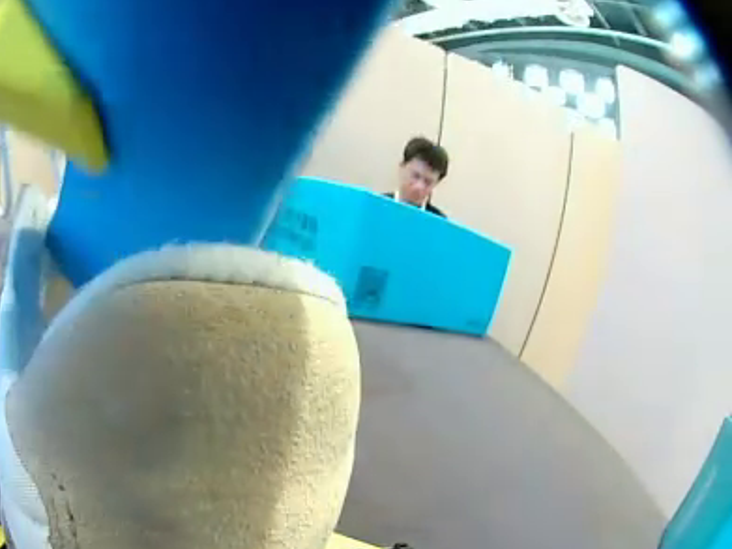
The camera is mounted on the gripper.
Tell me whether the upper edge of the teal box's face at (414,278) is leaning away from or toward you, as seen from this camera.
toward me

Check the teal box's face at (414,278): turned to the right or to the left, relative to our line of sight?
to the right

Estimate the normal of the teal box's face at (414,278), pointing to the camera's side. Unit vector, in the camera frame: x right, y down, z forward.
x=0.55, y=0.31, z=-0.78

